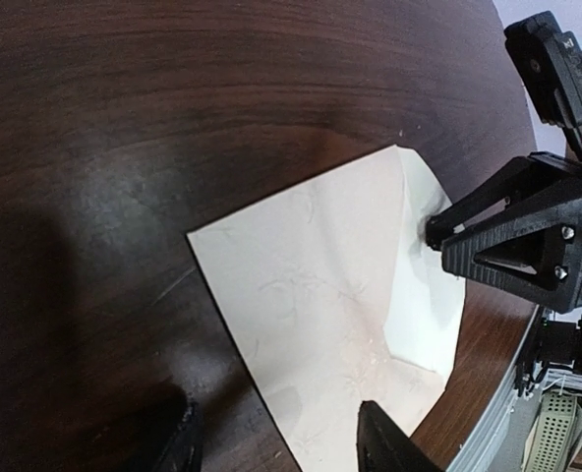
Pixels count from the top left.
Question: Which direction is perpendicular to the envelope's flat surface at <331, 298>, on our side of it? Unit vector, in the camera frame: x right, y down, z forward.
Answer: (0.60, -0.03, -0.80)

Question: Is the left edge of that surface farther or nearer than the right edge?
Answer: Nearer

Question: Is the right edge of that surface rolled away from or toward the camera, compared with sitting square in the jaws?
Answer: Away from the camera

